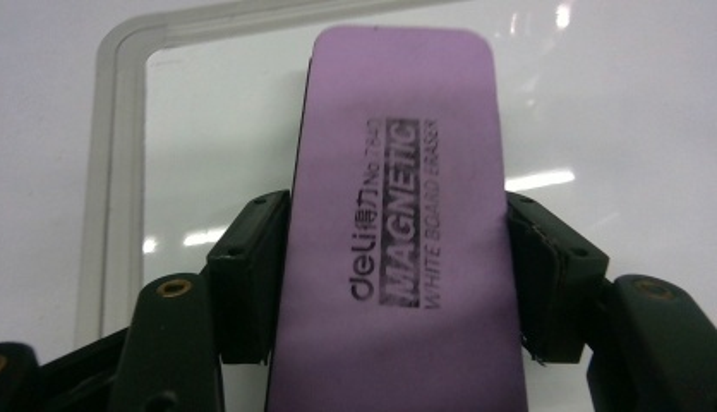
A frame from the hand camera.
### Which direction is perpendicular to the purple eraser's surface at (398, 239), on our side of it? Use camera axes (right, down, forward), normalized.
x=0.01, y=-0.31, z=-0.95

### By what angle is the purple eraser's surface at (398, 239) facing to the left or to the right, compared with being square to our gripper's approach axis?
0°

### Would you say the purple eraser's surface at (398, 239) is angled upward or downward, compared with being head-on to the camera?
Upward

